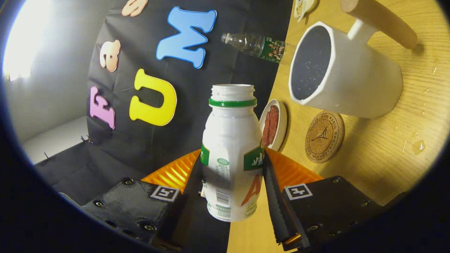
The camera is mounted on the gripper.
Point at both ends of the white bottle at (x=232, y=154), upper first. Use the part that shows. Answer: (x=231, y=84) and (x=235, y=221)
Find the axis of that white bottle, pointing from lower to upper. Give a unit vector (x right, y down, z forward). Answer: (-0.02, -0.98, -0.19)
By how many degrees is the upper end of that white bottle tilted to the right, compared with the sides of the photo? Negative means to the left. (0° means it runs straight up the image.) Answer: -2
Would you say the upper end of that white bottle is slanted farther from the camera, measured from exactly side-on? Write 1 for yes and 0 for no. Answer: 0
